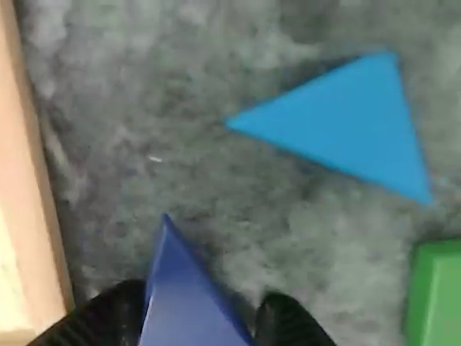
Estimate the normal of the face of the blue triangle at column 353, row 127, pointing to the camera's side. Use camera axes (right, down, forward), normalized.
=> x=0.08, y=0.23, z=-0.97
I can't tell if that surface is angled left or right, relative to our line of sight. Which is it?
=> right
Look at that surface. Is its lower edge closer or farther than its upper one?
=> farther
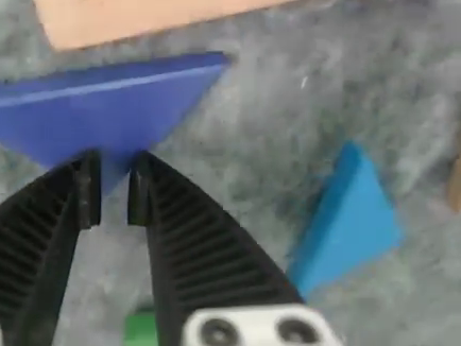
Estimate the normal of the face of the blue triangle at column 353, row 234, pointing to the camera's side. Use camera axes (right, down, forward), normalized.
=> x=0.28, y=0.52, z=-0.81
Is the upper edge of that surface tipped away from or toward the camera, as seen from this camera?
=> toward
